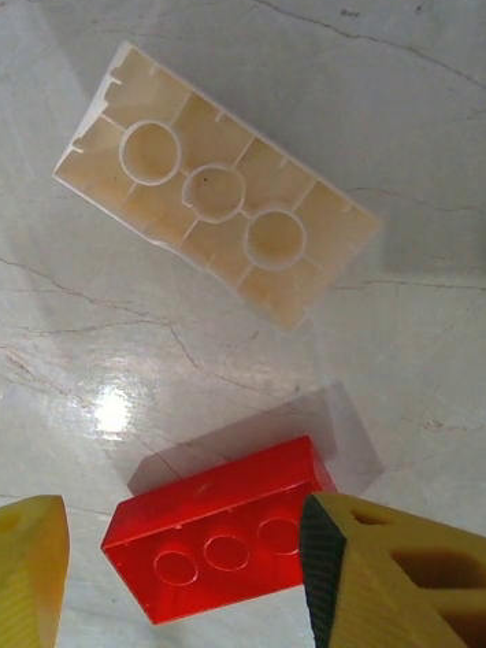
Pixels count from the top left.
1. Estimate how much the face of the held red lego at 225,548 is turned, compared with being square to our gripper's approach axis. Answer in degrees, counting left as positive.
9
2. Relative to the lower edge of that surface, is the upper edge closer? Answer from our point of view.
Yes.
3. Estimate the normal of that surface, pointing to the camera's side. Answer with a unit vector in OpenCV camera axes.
(-0.05, 0.36, -0.93)
